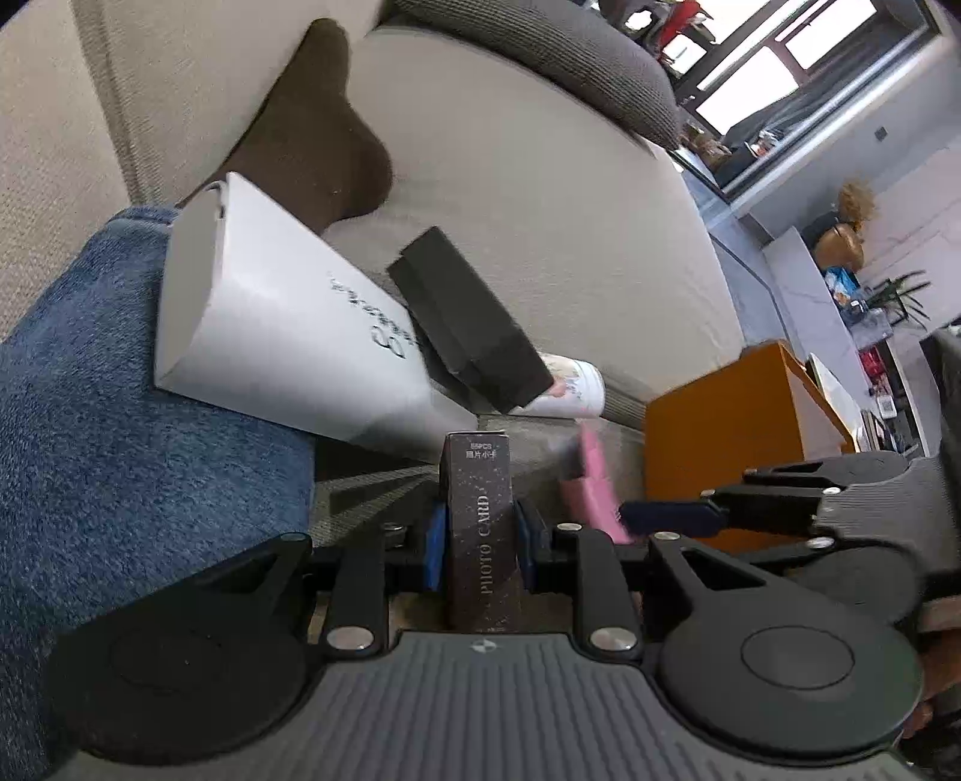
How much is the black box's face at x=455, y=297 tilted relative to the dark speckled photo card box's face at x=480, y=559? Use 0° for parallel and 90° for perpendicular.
29 deg

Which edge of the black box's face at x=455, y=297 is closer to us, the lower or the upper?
lower

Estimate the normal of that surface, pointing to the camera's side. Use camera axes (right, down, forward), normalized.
(-0.34, -0.27, -0.90)

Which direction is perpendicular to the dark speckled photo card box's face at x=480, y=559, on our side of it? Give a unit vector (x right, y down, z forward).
(0.14, -0.42, -0.90)

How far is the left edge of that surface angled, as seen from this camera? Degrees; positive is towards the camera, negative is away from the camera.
8

